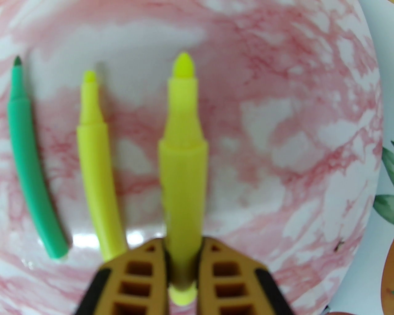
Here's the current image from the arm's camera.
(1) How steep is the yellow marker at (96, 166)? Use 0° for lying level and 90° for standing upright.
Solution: 4°
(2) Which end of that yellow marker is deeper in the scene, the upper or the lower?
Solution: The lower end
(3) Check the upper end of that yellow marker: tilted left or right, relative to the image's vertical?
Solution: Left
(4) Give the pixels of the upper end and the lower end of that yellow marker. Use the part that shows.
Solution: (88, 71) and (118, 259)
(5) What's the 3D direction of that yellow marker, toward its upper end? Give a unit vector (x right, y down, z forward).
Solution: (-0.09, -0.98, -0.16)
